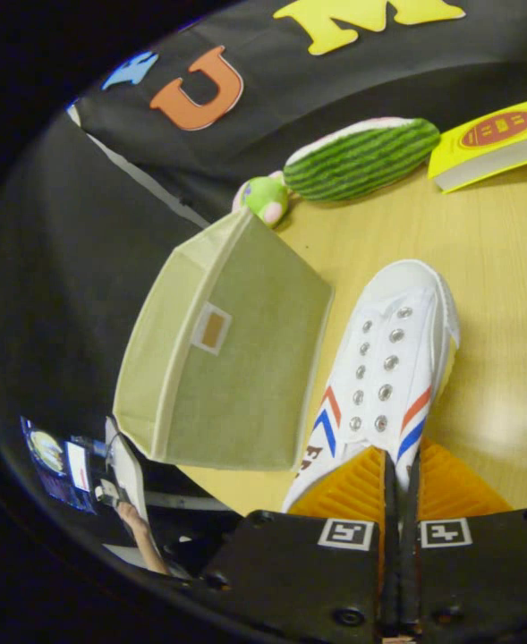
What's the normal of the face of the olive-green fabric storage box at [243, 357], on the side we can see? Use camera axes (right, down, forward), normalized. [0.62, -0.07, -0.78]
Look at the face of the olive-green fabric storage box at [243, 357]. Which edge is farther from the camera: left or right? Right.
